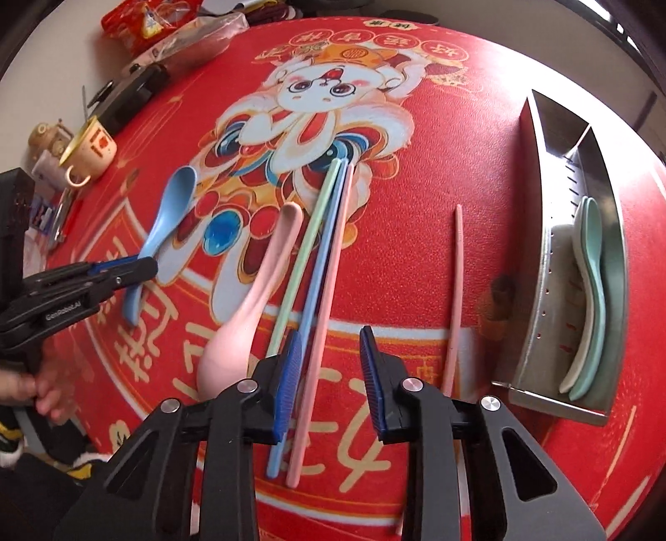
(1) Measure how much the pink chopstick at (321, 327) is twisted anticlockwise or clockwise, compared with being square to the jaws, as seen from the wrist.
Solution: 12 degrees clockwise
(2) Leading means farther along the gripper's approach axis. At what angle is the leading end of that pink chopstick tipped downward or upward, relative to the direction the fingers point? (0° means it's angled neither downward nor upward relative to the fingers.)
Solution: 60 degrees upward
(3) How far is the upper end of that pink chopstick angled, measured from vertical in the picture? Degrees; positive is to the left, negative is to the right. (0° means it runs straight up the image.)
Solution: -11
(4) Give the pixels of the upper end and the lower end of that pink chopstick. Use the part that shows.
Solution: (351, 164) and (291, 488)
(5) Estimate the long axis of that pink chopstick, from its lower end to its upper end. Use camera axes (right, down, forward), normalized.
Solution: (0.17, -0.94, 0.28)
